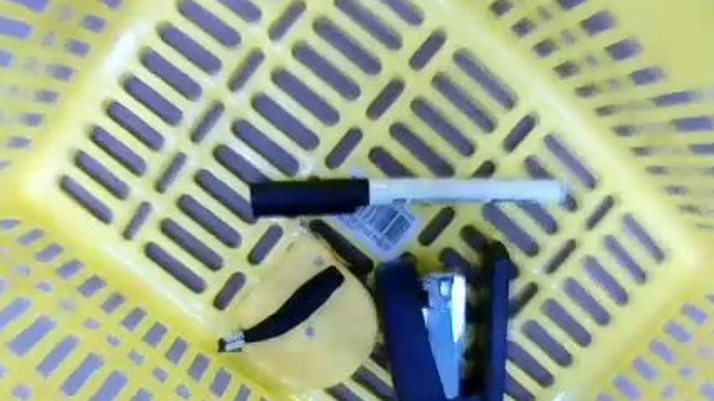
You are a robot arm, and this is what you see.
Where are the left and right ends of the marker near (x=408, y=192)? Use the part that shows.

(x=251, y=200) and (x=567, y=189)

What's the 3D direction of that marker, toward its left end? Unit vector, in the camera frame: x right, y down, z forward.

[-1.00, 0.05, -0.06]

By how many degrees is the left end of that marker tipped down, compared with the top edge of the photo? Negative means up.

2

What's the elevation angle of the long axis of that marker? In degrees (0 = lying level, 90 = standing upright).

3 degrees

